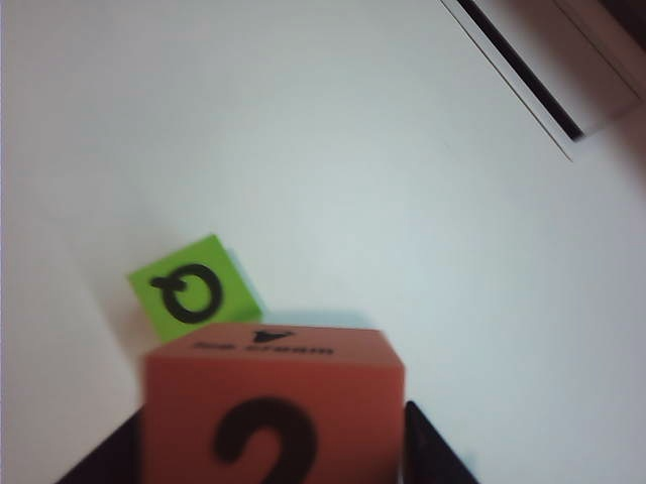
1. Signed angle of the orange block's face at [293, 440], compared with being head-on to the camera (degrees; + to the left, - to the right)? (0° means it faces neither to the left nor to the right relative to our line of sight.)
6
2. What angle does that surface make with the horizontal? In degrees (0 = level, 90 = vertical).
24°
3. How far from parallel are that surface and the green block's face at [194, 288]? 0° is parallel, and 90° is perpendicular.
22°
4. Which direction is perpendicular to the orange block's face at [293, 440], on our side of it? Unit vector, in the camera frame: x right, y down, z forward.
[-0.03, 0.04, -1.00]
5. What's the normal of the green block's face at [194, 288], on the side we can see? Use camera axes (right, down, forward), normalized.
[0.14, -0.31, -0.94]
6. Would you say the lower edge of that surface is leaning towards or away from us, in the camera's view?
towards
